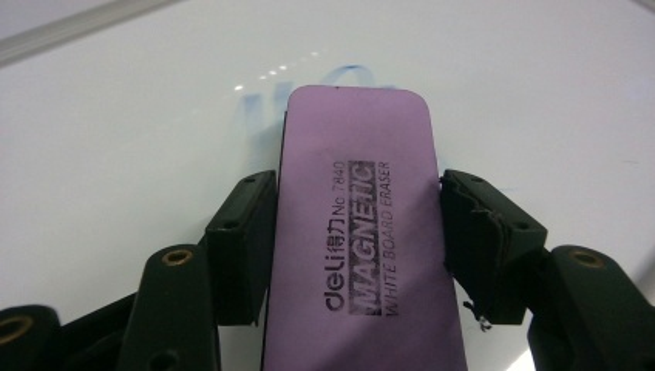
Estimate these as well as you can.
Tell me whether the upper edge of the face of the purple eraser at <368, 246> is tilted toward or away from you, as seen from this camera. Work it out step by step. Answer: Normal (right, down, forward): (0.05, -0.45, -0.89)
Result: away
